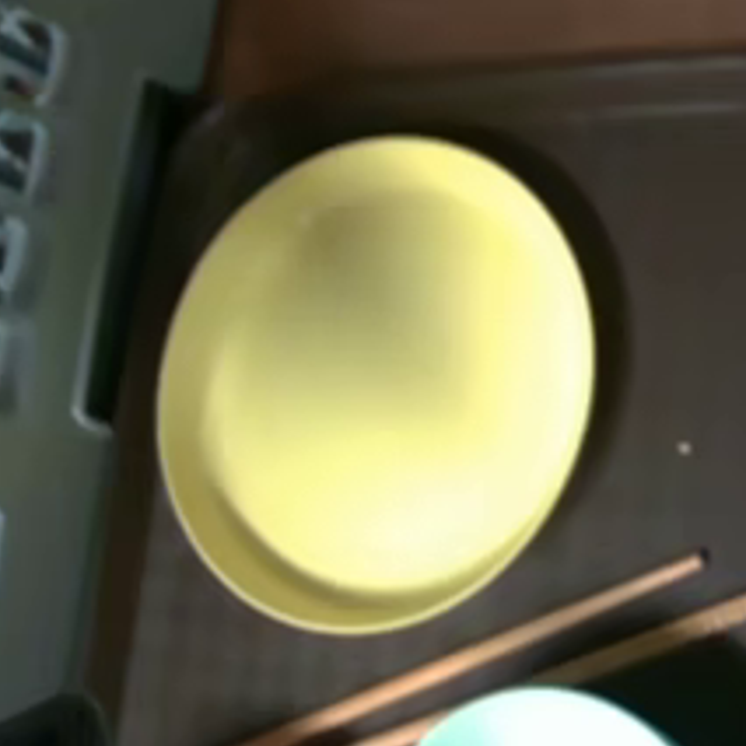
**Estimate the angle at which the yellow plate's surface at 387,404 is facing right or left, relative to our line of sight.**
Left by 32 deg.

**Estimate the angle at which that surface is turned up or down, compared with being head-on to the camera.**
Up by 9 deg.

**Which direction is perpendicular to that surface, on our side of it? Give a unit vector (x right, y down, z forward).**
x=-0.53, y=-0.16, z=-0.83

